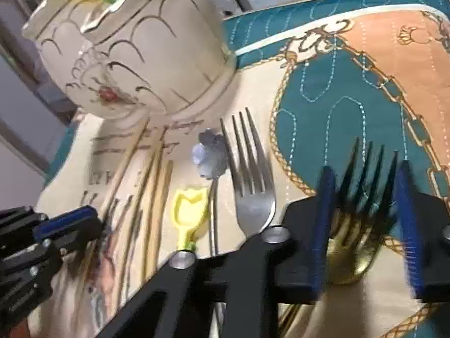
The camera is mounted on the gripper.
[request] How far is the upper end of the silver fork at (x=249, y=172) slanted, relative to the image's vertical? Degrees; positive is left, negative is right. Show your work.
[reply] Ends: upper (x=238, y=109); lower (x=263, y=234)
Result: 11
